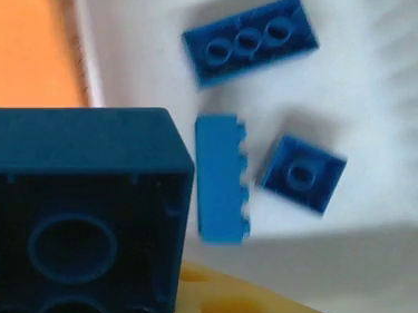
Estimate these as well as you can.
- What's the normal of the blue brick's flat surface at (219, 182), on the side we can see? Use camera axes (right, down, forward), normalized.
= [0.15, -0.04, -0.99]
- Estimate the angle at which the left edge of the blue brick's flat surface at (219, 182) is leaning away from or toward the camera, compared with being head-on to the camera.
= toward by 10°
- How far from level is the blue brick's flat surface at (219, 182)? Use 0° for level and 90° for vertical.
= 3°
